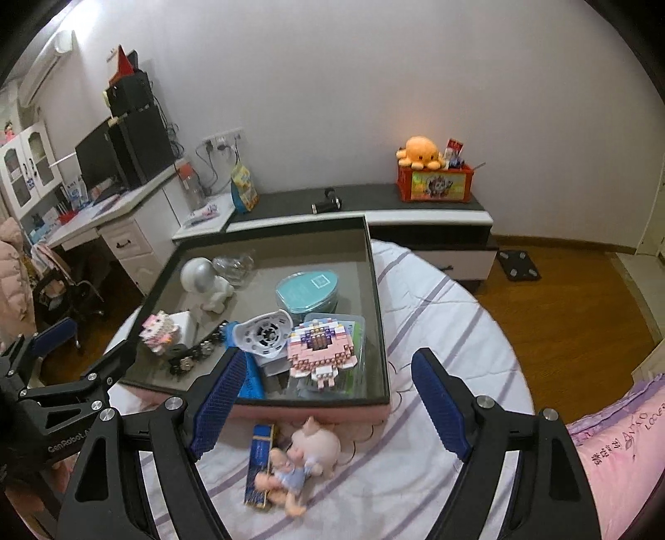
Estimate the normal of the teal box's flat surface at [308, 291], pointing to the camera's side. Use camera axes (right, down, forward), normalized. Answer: x=-0.04, y=-0.74, z=-0.68
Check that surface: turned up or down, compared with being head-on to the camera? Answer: Up
